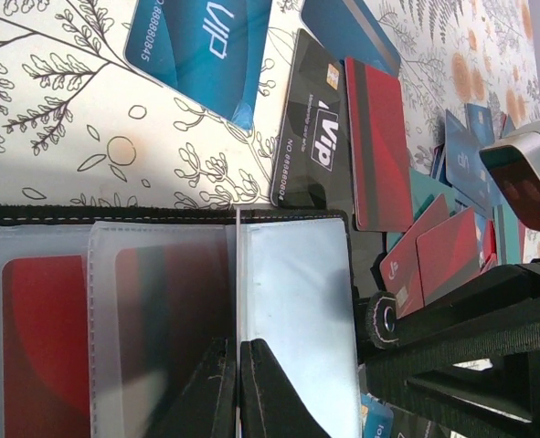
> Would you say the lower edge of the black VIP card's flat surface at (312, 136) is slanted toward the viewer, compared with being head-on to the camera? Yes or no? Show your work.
Normal (right, down, forward): x=0.71, y=-0.10, z=-0.70
Result: yes
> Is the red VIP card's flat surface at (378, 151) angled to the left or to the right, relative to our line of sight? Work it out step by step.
Normal (right, down, forward): x=0.69, y=-0.09, z=-0.72
Result: right
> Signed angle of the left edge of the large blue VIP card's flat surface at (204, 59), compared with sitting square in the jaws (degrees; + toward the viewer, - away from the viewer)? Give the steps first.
Normal (right, down, forward): x=0.73, y=-0.08, z=-0.68
Line between the fingertips: x=1.00, y=-0.01, z=0.07
Result: 43
